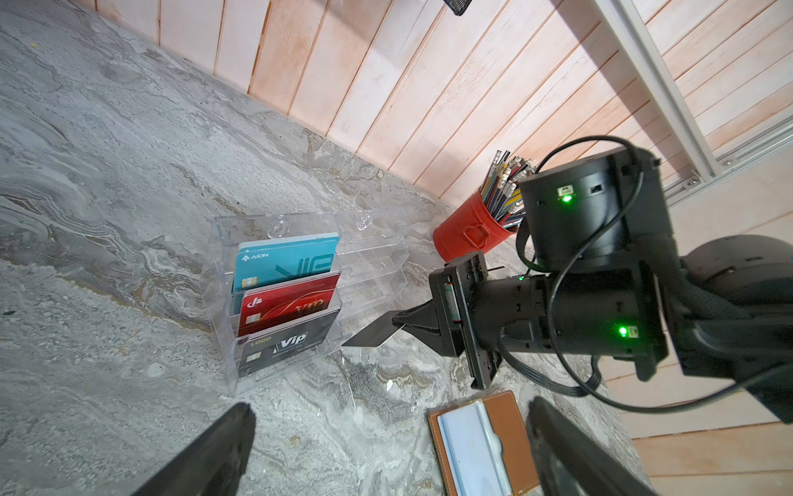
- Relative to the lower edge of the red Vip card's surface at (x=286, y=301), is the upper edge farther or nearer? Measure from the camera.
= Nearer
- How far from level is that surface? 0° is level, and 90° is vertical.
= 71 deg
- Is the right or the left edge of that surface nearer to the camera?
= The left edge
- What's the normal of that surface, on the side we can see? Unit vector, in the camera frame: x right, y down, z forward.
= [0.61, 0.63, -0.49]
